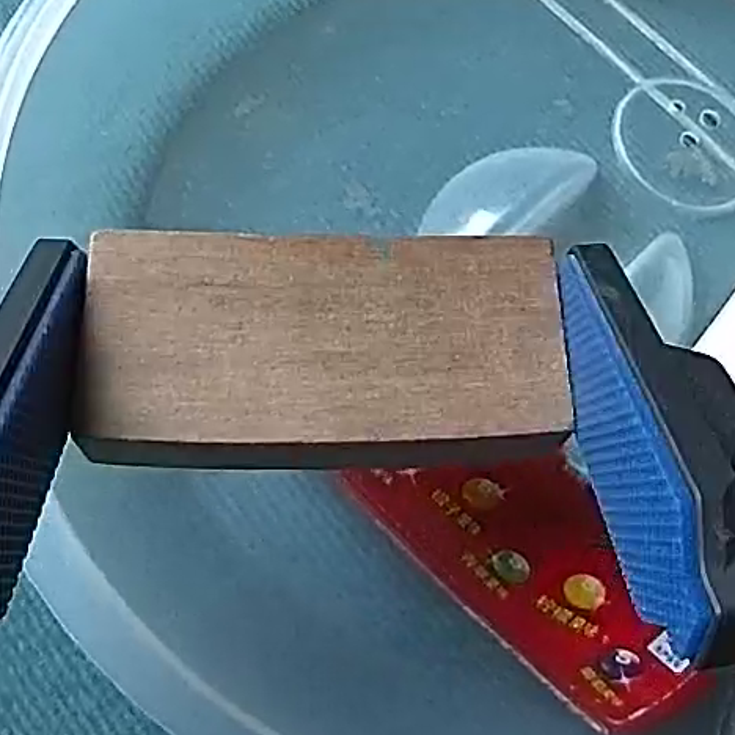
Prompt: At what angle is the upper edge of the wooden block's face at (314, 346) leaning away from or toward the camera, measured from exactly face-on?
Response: 17 deg away.

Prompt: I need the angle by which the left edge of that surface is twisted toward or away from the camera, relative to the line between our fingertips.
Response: 3 deg toward.

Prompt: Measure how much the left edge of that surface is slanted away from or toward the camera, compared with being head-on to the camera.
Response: 3 deg toward.

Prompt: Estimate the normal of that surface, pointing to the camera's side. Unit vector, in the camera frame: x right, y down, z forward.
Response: [0.10, -0.27, -0.96]

